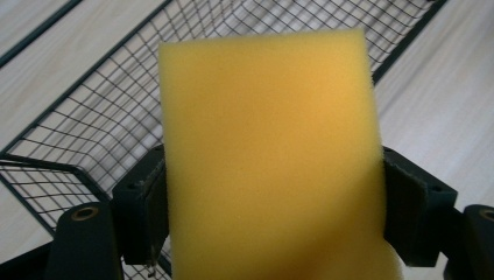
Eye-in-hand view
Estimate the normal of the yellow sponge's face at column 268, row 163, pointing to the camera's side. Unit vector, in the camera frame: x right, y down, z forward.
(0.02, -0.05, -1.00)
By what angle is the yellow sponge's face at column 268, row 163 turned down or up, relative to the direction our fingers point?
21° up.
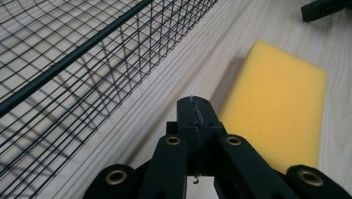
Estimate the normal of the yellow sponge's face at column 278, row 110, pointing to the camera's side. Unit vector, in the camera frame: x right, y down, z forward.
(0.12, -0.48, -0.87)
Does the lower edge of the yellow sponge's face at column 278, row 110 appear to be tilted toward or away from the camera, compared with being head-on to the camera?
Toward.
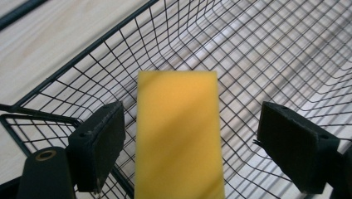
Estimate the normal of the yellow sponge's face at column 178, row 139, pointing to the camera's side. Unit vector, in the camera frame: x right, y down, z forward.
(0.02, -0.22, -0.98)
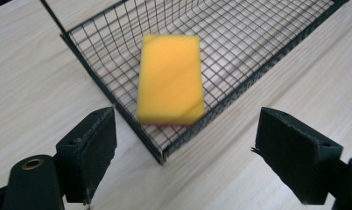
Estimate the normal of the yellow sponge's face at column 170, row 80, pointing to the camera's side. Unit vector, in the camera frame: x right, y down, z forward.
(0.02, -0.37, -0.93)
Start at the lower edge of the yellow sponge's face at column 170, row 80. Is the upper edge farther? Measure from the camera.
Yes.
